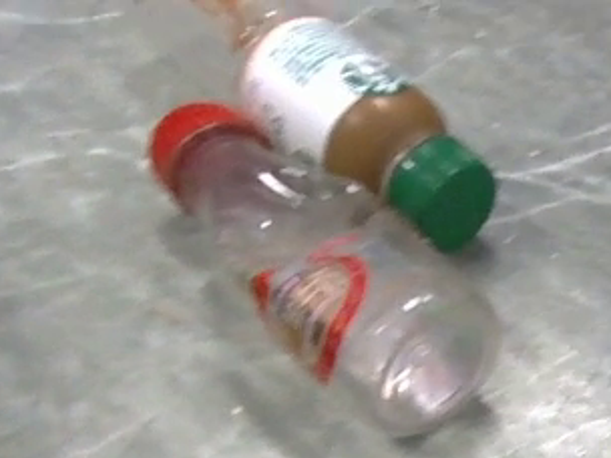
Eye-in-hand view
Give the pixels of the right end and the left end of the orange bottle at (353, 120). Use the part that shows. (488, 217) and (193, 4)
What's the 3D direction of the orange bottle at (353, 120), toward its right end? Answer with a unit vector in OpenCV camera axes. [0.69, 0.52, -0.50]
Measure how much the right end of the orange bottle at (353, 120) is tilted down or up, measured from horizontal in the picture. down by 36 degrees
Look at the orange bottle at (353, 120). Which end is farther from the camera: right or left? left
